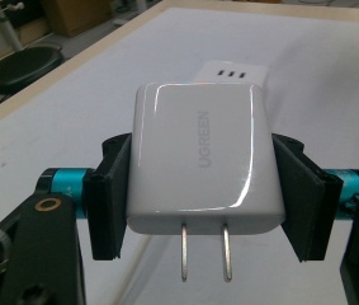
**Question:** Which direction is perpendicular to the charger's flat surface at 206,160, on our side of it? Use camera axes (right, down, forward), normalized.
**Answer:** x=-0.03, y=-0.50, z=-0.87

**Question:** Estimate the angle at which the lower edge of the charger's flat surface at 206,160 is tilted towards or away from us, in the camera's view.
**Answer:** Towards by 28 degrees

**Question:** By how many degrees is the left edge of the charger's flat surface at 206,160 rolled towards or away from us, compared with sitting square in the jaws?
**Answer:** Away by 2 degrees

